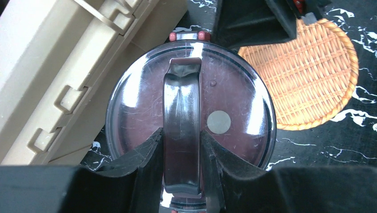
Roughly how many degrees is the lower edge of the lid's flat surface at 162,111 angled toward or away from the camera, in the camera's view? 6 deg away
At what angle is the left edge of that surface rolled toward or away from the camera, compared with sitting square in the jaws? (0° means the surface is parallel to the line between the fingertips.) 4 deg away
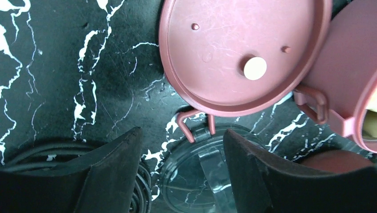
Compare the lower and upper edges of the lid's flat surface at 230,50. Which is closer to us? upper
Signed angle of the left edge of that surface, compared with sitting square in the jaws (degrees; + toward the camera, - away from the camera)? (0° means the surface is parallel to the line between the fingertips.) 11
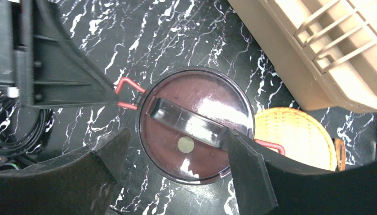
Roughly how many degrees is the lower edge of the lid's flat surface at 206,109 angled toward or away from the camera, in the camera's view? 1 deg toward
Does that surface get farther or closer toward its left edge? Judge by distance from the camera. farther
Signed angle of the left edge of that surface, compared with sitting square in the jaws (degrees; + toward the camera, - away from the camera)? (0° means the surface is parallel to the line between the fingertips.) -19
